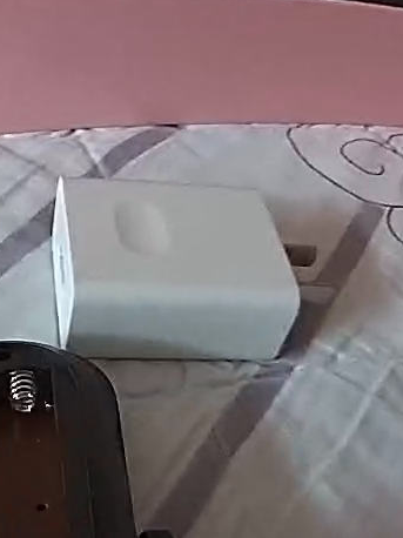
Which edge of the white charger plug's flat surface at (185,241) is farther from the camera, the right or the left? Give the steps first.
Normal (right, down, forward): (0.24, -0.69, -0.68)
Result: The right edge.
